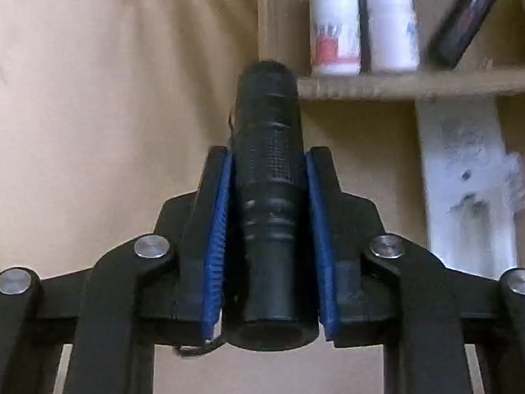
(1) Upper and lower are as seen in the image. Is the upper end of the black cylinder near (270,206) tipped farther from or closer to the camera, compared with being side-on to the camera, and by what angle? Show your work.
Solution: Ends: upper (263,61); lower (277,350)
Axis, lower to upper (right, down, forward): [-0.03, -0.84, 0.55]
Result: 36 degrees farther.
